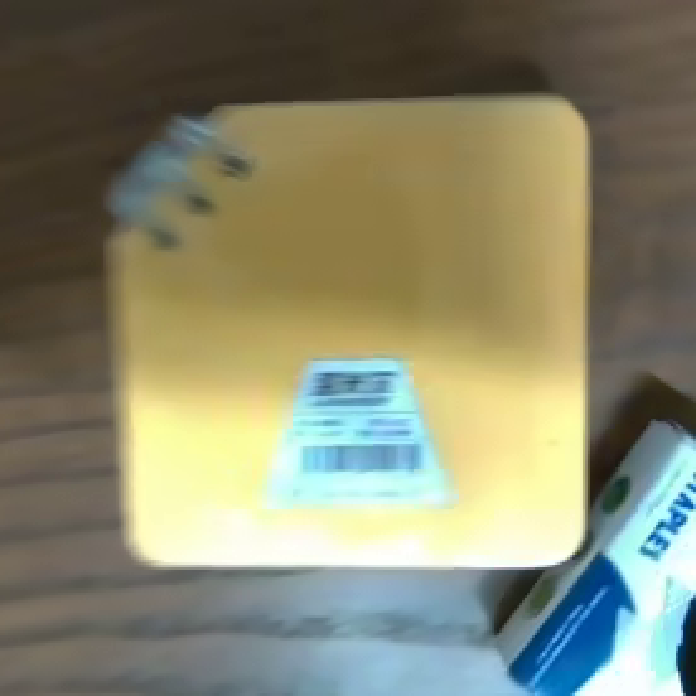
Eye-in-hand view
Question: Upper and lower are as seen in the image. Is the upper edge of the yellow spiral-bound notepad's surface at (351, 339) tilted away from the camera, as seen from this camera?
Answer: No

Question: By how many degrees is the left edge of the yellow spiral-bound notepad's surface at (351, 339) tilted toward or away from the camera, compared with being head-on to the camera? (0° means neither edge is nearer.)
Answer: 0°

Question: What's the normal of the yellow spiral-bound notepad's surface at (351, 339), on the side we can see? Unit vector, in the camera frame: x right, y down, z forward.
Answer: (-0.01, 0.19, -0.98)

